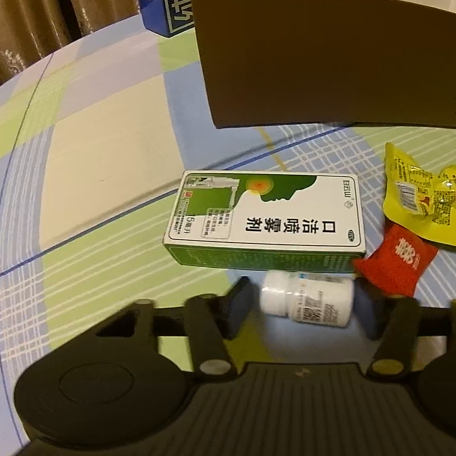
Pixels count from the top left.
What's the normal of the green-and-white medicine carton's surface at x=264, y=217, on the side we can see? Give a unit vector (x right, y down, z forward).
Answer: [-0.18, -0.51, -0.84]
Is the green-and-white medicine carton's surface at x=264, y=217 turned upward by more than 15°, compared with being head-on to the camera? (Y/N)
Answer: Y
